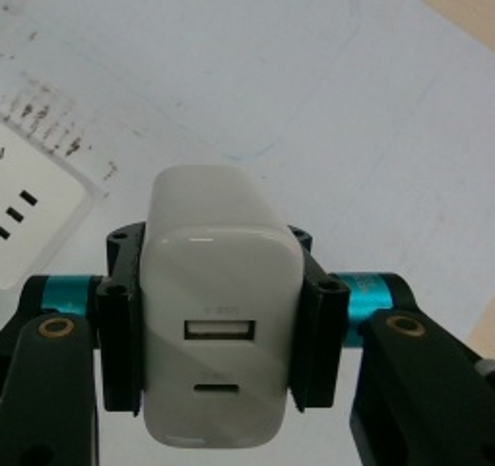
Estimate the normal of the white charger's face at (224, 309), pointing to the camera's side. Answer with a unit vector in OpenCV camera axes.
[0.19, 0.31, -0.93]
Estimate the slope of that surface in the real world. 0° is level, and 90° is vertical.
26°
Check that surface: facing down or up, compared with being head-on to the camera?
down
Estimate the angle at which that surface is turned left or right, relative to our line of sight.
right by 8°
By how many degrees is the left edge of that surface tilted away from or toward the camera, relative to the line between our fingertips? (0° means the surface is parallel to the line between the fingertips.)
away by 1°
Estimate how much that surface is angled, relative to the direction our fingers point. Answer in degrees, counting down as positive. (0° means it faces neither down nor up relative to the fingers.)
0
